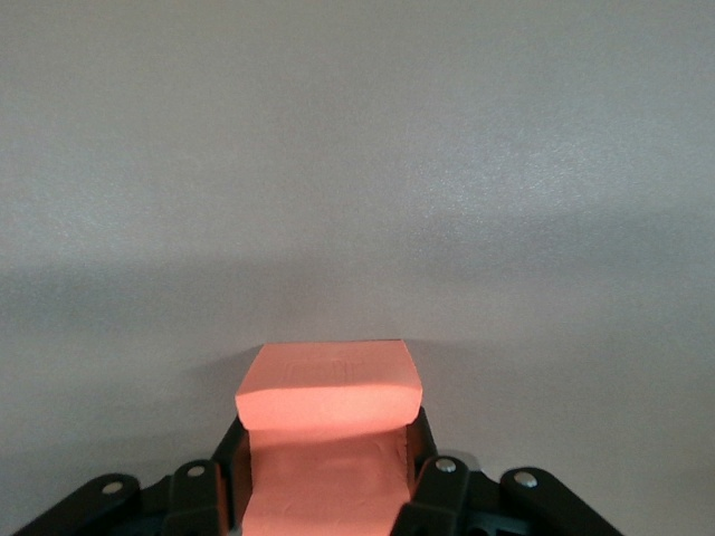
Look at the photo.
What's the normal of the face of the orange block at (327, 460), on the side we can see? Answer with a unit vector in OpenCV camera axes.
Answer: x=0.04, y=0.04, z=-1.00
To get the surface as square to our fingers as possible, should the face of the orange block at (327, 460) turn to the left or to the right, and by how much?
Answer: turn it 2 deg to the left
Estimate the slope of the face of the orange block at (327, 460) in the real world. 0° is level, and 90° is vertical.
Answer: 2 deg
